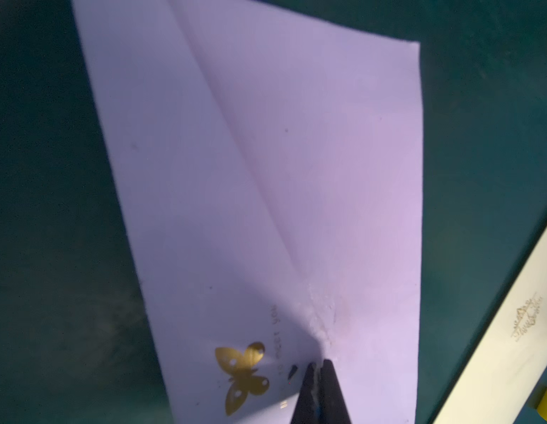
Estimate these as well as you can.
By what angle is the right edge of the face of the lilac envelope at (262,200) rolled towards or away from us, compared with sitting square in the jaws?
away by 21°

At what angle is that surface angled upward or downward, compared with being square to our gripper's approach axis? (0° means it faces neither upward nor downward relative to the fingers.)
up by 11°

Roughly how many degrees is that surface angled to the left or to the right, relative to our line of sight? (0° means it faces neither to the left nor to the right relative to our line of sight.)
right by 8°

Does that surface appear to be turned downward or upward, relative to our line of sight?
down

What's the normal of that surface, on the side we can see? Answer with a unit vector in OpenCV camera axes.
[0.18, 0.19, -0.96]

